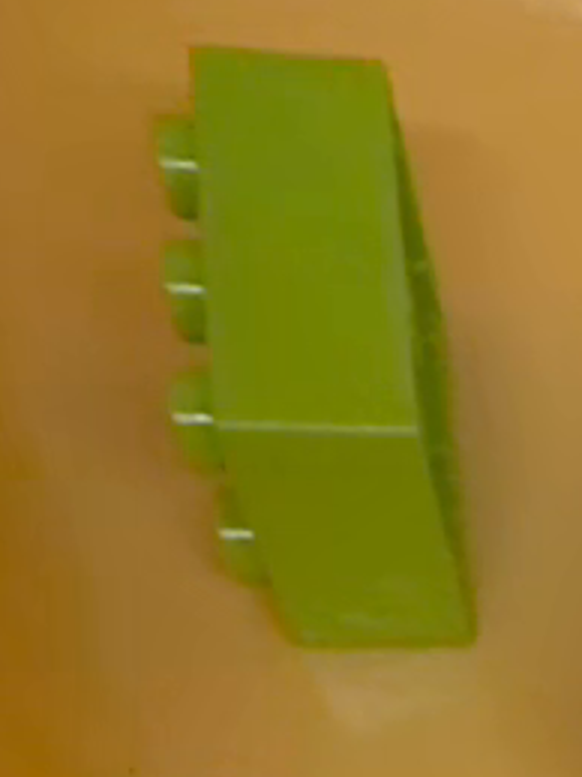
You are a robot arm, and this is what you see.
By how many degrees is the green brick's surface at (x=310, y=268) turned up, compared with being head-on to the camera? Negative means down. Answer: 45
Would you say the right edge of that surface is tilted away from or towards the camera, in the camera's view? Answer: towards
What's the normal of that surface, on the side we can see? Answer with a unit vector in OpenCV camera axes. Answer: [-0.17, -0.67, -0.73]
